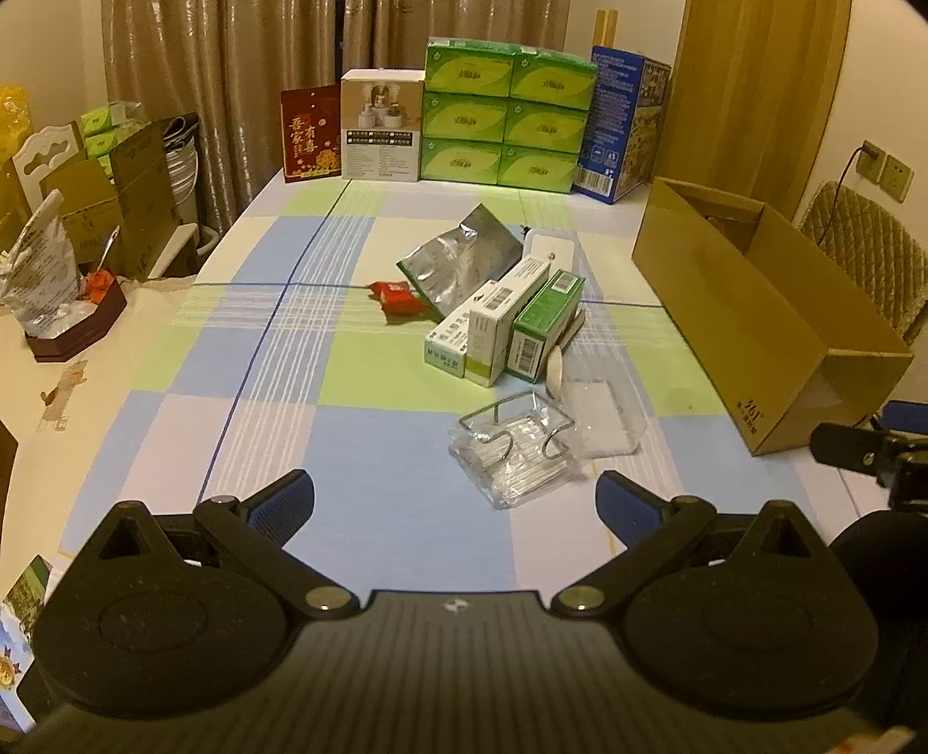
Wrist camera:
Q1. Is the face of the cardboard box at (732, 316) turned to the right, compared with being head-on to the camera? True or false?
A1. False.

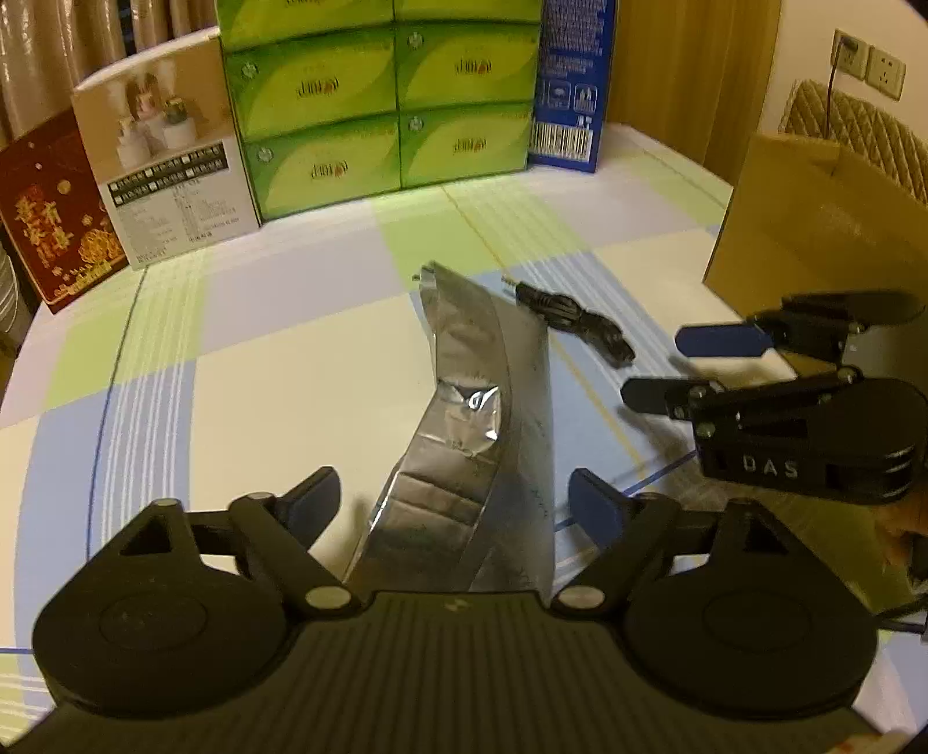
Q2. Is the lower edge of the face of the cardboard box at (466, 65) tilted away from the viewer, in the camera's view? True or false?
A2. True.

